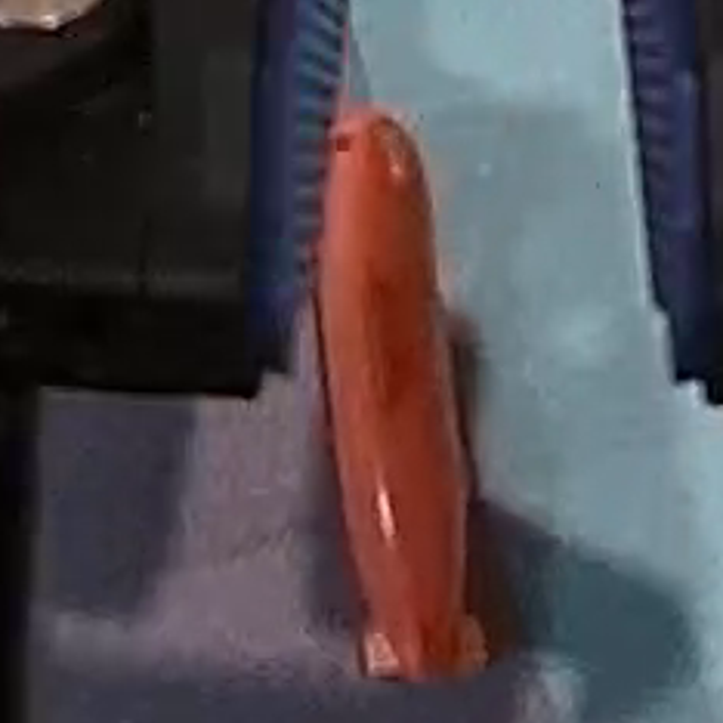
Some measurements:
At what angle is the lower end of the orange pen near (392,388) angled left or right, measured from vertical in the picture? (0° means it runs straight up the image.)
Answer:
3° right.
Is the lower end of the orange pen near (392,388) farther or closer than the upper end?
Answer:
Closer.
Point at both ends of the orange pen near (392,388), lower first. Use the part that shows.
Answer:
(409,683) and (378,89)
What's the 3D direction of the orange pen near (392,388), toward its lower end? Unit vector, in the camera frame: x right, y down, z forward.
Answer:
[0.03, 0.97, -0.25]
